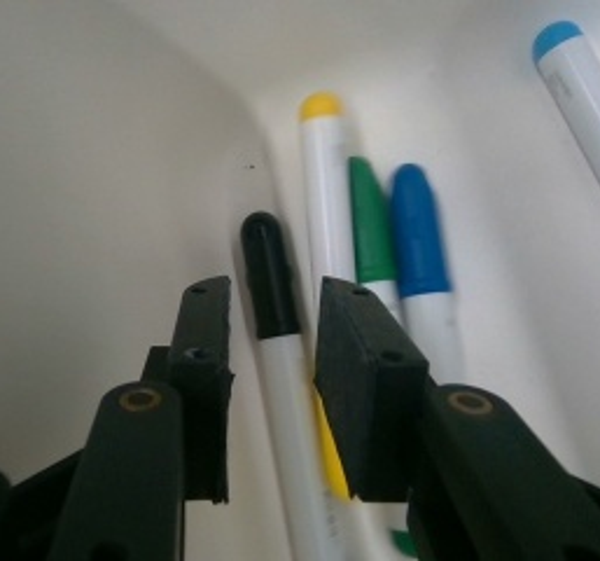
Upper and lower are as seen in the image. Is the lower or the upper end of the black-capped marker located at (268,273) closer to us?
The lower end
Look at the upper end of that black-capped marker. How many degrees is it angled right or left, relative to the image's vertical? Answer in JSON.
{"direction": "left", "degrees": 10}
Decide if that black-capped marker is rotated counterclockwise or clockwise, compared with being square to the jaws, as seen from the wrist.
Counterclockwise
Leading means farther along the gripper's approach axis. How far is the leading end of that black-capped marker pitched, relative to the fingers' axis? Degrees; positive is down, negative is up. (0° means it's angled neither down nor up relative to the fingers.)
-59
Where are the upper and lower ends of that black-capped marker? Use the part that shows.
(257,211) and (278,335)
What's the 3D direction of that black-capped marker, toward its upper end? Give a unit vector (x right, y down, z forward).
x=-0.18, y=-0.96, z=0.20
